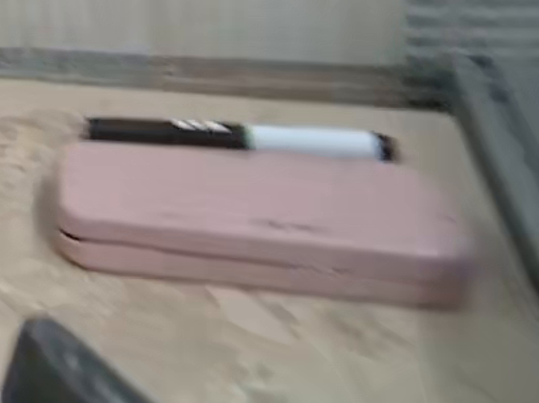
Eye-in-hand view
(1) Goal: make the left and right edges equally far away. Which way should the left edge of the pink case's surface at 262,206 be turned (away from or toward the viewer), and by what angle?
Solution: Turn it away from the viewer by 4°
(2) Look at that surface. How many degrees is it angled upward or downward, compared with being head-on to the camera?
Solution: Up by 54°
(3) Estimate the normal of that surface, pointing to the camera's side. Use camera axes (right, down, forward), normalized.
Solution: [0.04, -0.81, -0.58]
